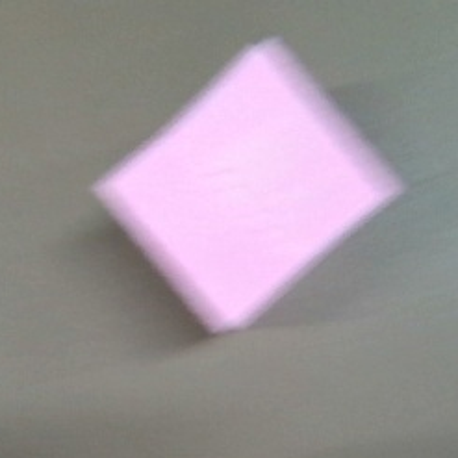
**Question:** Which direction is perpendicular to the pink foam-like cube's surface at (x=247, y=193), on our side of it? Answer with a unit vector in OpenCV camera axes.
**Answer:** (0.00, -0.16, -0.99)

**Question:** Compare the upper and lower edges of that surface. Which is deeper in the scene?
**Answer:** the upper edge

